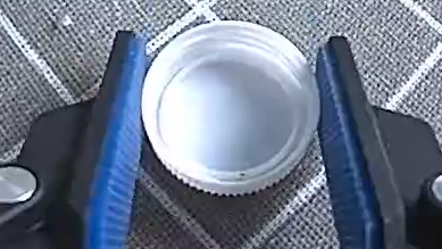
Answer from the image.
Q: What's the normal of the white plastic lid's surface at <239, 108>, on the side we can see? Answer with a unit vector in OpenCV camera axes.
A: [-0.04, -0.04, -1.00]
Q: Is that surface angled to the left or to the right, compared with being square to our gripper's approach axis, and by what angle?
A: left by 3°
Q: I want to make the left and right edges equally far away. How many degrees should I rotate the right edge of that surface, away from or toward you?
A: turn it away from me by 1°
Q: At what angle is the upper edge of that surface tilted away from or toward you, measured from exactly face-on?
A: away by 3°
